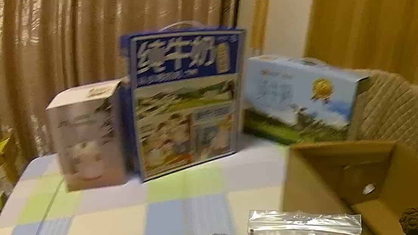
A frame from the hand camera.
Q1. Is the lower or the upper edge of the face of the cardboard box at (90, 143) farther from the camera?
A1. The lower edge

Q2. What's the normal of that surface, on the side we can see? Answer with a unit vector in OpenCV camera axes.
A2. (0.11, 0.34, -0.94)

